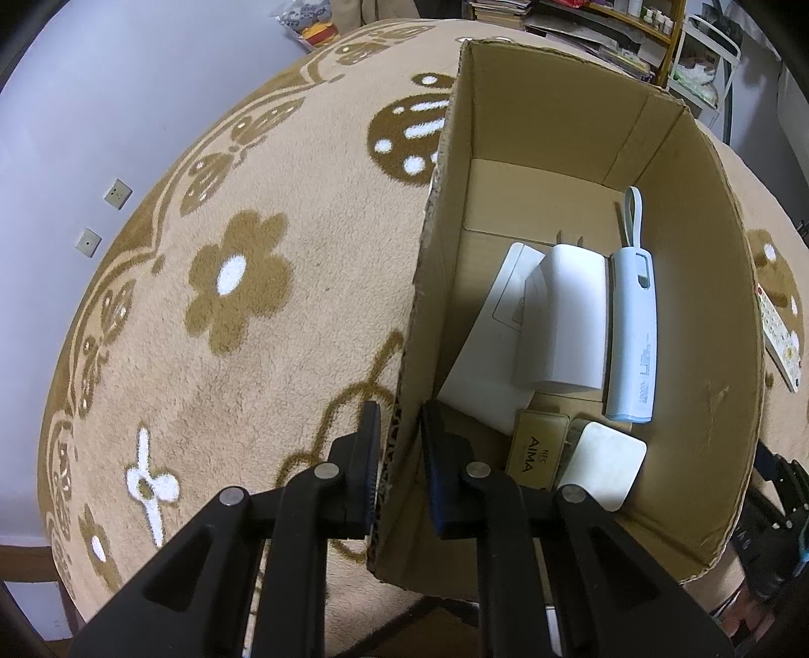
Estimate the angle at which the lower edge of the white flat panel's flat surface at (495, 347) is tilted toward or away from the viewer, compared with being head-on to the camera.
Toward the viewer by 10 degrees.

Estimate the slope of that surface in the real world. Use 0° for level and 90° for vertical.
2 degrees.

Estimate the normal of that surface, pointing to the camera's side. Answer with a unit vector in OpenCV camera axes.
(-0.12, -0.24, -0.96)

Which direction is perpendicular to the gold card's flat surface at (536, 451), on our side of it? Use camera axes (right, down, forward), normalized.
(-0.29, -0.13, -0.95)

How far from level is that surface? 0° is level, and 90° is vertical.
11 degrees.

